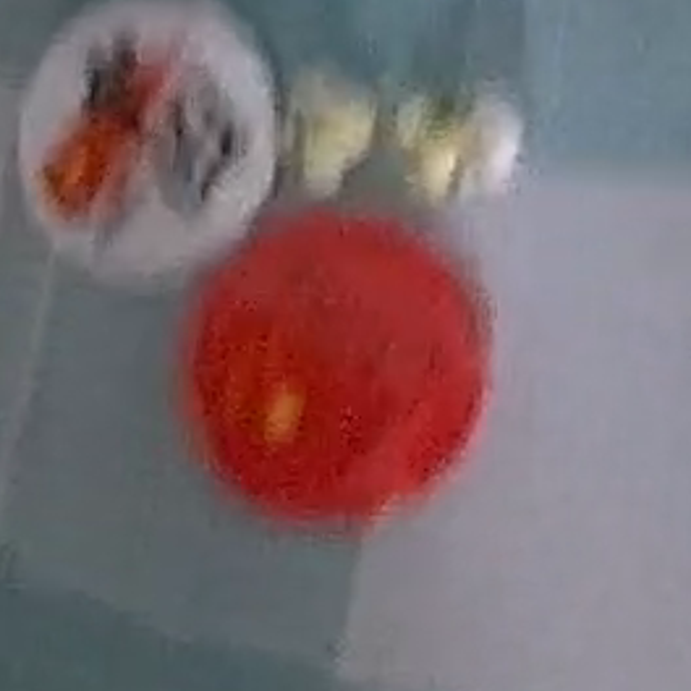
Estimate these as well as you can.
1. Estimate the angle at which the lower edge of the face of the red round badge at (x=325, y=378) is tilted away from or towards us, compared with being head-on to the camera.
5° towards us
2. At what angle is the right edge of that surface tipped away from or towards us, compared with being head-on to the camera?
23° towards us
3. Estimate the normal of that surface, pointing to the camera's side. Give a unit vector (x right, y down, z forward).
[-0.38, -0.09, -0.92]
